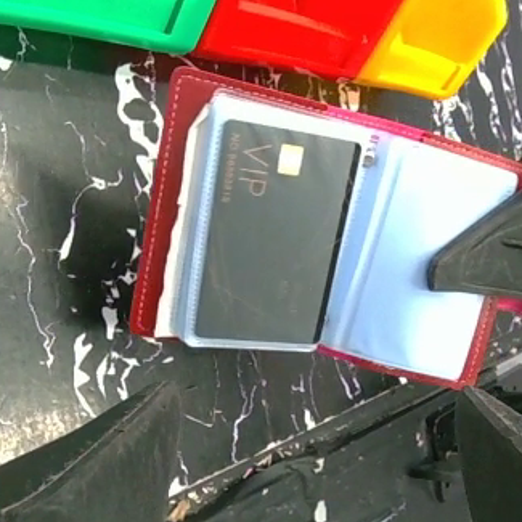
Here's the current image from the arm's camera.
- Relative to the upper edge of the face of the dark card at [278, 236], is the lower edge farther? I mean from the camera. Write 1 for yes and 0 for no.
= 1
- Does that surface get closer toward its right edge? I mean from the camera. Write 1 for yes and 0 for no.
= 0
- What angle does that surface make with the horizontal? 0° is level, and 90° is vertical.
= 32 degrees
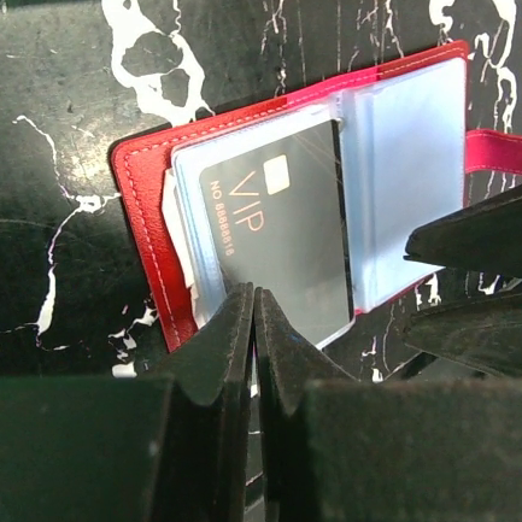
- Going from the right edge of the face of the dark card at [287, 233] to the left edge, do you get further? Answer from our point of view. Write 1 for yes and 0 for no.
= 0
